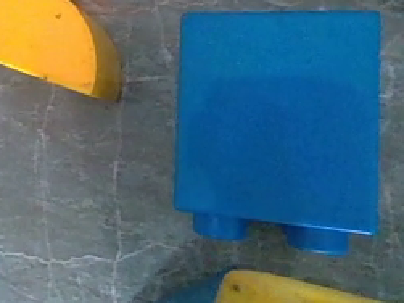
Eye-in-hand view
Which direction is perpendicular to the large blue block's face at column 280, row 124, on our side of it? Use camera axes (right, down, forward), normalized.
[-0.05, 0.02, -1.00]
